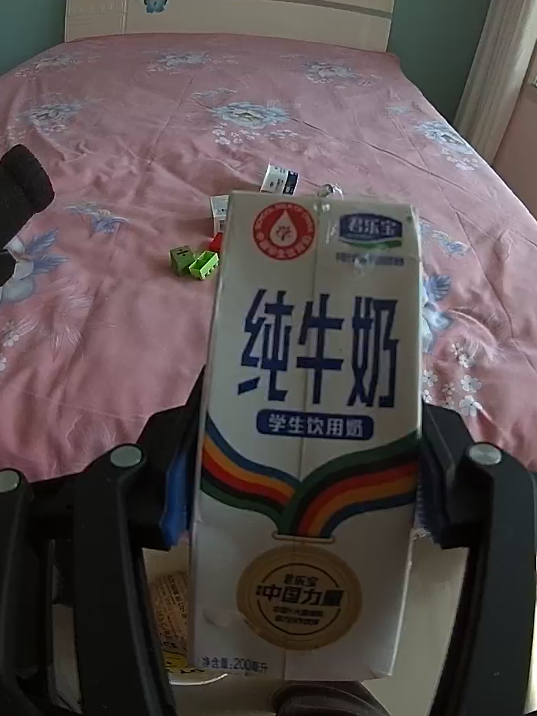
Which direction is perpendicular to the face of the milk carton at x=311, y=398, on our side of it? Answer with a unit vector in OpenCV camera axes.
(-0.09, -0.14, -0.99)
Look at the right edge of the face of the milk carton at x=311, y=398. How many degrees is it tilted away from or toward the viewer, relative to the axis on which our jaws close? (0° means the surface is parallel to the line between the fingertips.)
1° toward
